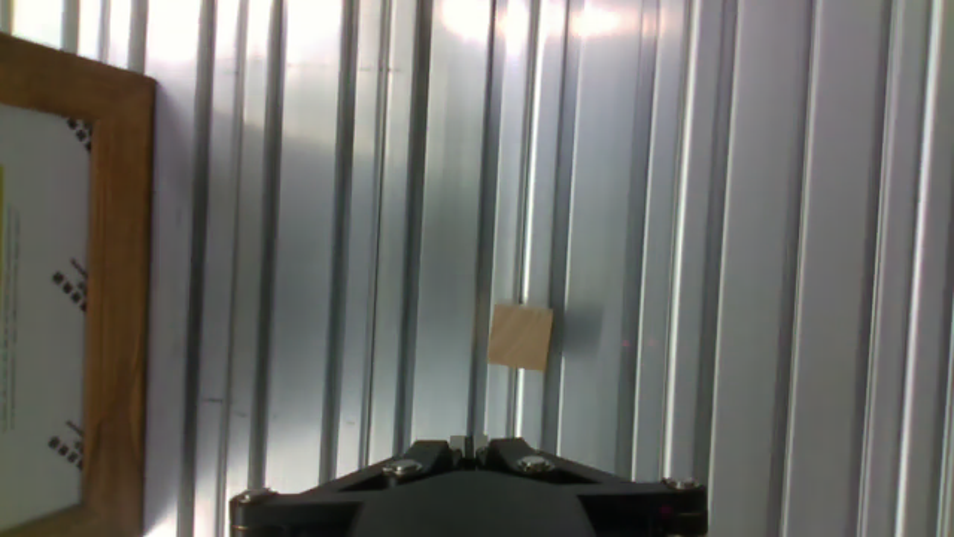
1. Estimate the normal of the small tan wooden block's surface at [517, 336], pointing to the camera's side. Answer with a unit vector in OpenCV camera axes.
x=-0.11, y=0.02, z=-0.99
